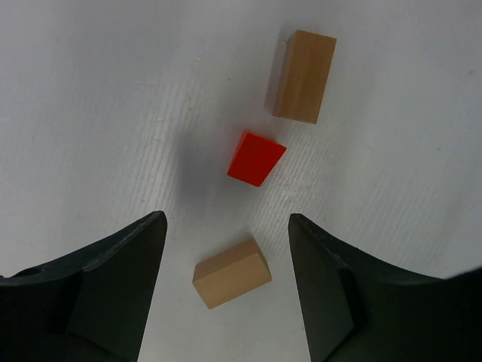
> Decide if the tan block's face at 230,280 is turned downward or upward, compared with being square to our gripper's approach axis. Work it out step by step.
Normal (right, down, forward): (0.07, 0.22, -0.97)
Fingers: (0.00, -0.76, 0.65)
Result: Up
